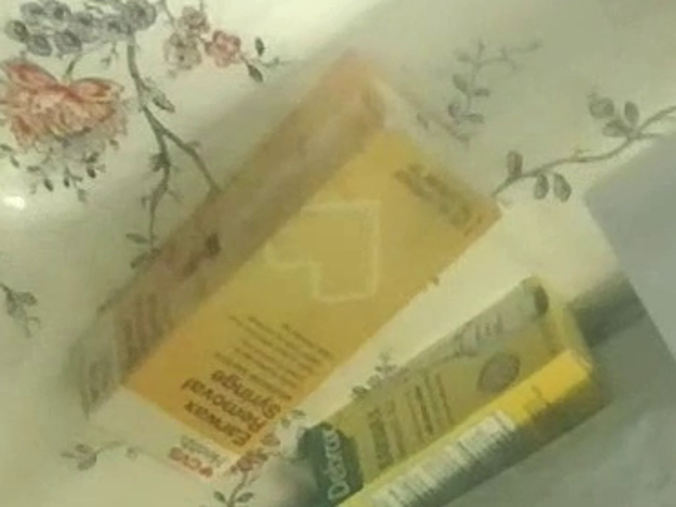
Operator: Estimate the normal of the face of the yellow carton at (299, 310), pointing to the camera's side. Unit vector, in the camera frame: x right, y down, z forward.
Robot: [0.16, 0.52, -0.84]
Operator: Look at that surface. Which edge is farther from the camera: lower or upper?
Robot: Lower.
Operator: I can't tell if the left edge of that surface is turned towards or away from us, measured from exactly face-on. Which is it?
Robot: Towards.
